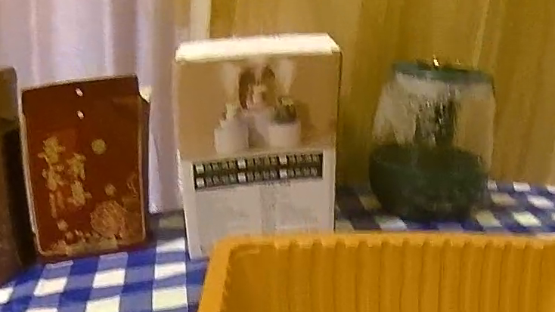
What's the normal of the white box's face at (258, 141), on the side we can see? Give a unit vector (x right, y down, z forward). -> x=0.09, y=0.27, z=-0.96
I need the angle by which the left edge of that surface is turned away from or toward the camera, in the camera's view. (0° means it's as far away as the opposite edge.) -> 4° toward the camera
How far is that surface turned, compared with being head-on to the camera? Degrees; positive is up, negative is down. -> -14
